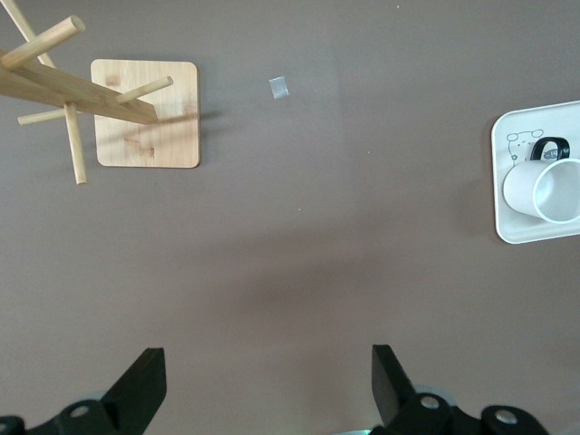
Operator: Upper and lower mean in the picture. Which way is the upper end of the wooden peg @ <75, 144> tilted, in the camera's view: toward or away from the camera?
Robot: away
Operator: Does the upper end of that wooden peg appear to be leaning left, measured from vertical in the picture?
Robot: yes
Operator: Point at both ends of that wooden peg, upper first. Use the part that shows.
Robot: <69, 102> and <81, 183>
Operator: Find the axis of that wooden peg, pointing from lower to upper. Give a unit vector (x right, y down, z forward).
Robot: x=-0.24, y=-0.96, z=0.16
